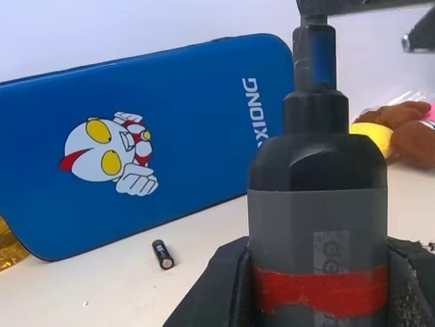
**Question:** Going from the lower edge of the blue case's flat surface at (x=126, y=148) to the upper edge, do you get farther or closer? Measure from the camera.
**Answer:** Closer.

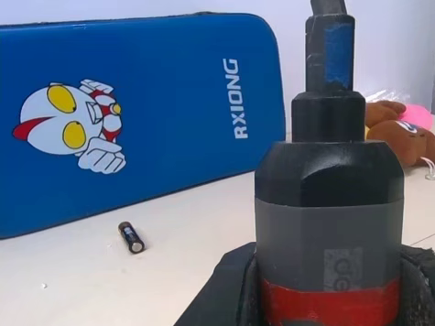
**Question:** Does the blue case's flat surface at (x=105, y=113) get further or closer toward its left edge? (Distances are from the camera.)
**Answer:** Closer.

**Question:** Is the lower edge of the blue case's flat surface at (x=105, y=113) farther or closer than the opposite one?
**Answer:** Farther.

